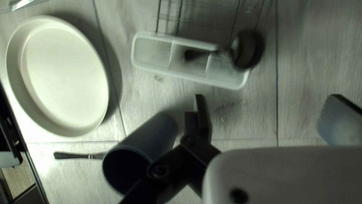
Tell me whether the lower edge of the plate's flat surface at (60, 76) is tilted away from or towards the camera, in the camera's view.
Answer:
Away from the camera
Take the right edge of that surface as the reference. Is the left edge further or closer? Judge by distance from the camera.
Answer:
Further
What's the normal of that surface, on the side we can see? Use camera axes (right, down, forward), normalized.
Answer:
x=-0.24, y=0.33, z=-0.91
